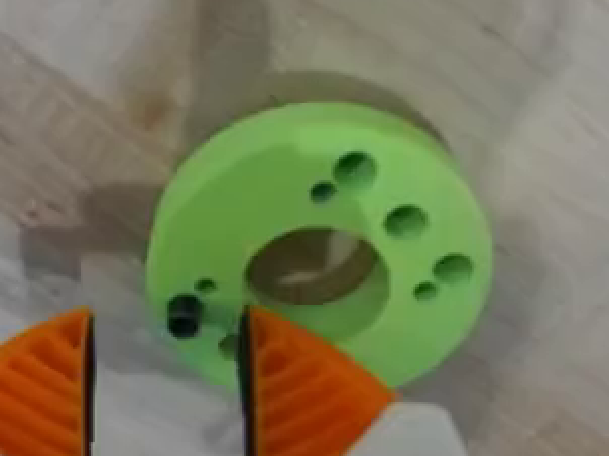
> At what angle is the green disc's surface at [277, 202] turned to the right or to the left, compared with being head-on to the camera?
To the right by 3 degrees.
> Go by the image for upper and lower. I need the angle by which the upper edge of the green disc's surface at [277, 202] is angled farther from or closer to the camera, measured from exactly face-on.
Closer to the camera by 27 degrees.
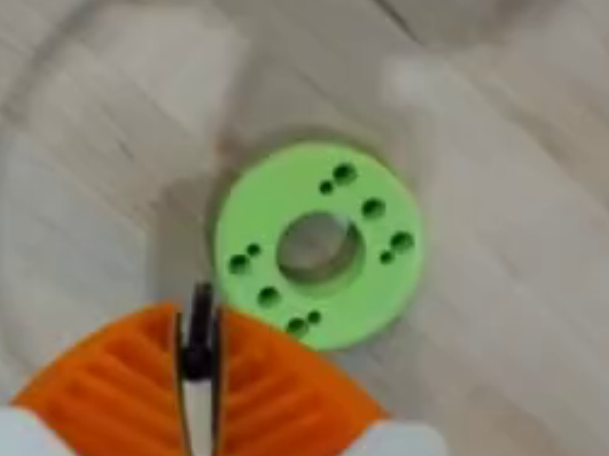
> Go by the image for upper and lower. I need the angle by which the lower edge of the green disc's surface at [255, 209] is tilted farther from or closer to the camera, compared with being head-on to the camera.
Farther from the camera by 13 degrees.
